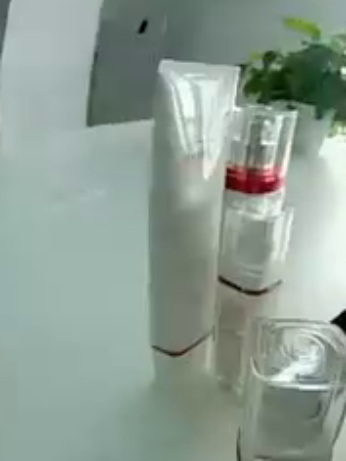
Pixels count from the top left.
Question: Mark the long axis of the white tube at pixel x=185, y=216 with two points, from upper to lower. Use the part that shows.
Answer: x=201, y=62 and x=185, y=373

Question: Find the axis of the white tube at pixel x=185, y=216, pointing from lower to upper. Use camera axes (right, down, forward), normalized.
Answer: [0.01, -0.95, -0.30]

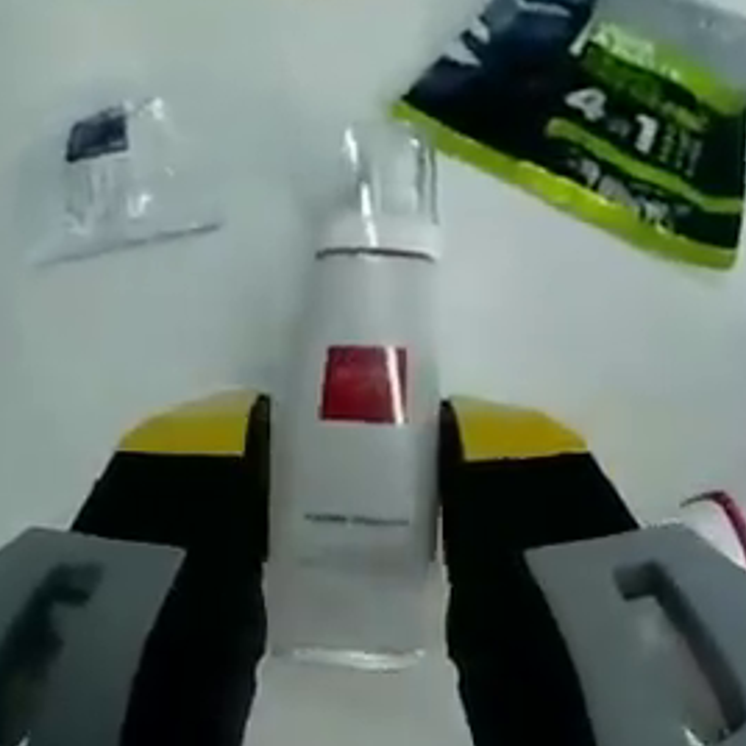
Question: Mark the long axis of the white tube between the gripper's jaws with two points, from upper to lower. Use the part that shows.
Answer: x=388, y=134 and x=335, y=664

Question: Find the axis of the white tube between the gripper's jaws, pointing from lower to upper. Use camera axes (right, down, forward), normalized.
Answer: [0.08, -0.92, 0.38]

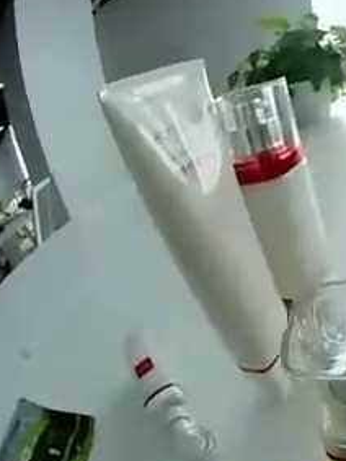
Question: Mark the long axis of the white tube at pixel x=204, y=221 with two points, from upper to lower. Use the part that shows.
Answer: x=151, y=64 and x=278, y=373

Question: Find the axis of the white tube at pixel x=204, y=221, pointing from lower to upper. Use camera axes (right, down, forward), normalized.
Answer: [-0.43, -0.86, -0.25]

